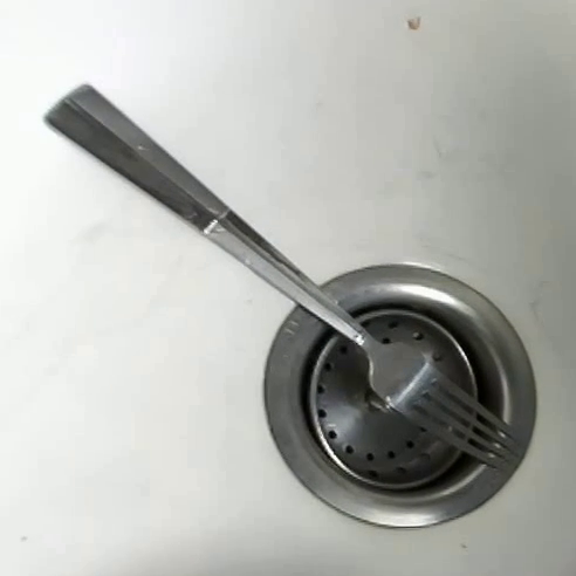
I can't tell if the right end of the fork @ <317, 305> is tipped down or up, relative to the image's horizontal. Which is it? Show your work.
Ends: right <512, 468>; left <65, 95>
Result: Down.
